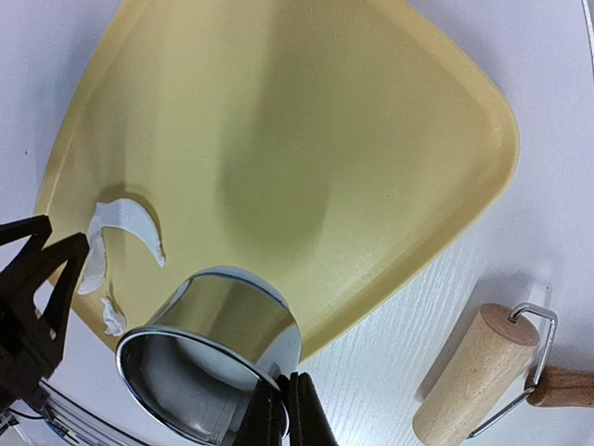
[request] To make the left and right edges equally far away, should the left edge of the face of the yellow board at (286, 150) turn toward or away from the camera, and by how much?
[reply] turn it toward the camera by 14 degrees
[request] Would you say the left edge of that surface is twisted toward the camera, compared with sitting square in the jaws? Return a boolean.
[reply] false
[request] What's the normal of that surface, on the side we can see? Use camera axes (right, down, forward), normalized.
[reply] (-0.20, 0.30, -0.93)
